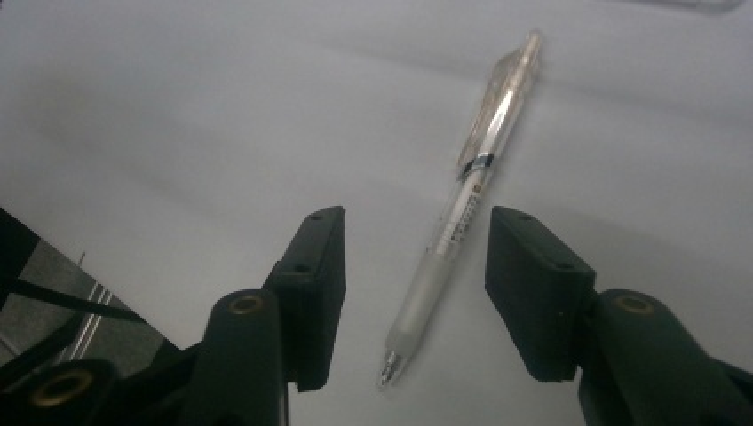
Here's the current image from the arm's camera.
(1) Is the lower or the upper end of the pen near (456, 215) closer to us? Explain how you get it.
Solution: Ends: lower (384, 389); upper (532, 30)
Axis, upper to lower (right, down, forward): (-0.40, 0.91, -0.10)
Result: Lower.
